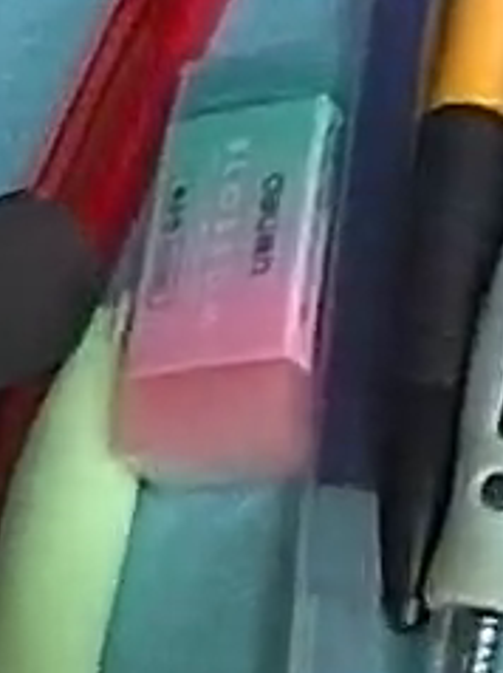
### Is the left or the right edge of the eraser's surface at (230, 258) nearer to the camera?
right

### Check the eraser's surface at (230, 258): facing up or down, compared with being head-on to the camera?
up

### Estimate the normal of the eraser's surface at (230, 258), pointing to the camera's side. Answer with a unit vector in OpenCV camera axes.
(-0.47, -0.45, -0.76)

